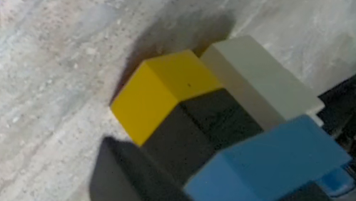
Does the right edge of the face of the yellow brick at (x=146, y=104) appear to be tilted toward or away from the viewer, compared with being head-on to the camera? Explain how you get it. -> Normal (right, down, forward): x=-0.51, y=0.24, z=-0.83
Result: Toward.
